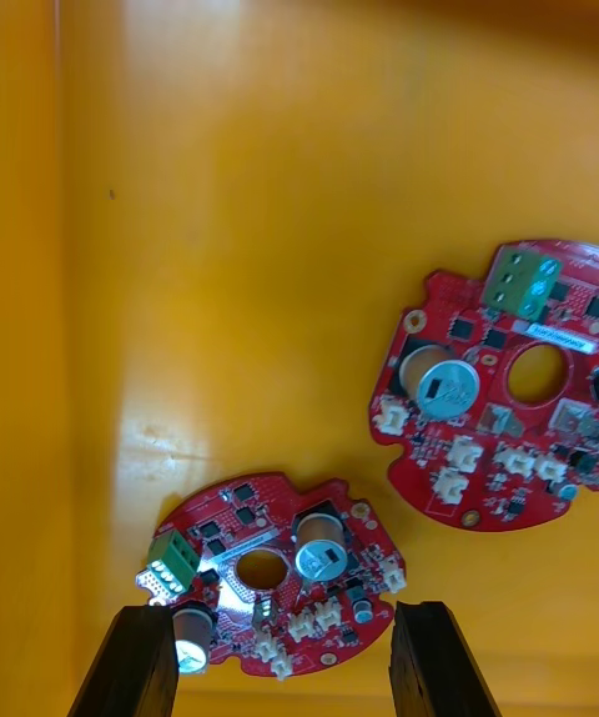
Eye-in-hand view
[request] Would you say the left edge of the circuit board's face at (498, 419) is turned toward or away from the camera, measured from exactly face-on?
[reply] toward the camera
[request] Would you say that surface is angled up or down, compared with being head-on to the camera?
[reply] down
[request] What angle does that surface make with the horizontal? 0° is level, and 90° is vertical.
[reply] 10 deg
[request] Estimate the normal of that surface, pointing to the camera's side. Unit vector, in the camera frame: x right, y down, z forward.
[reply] x=0.14, y=0.29, z=-0.95
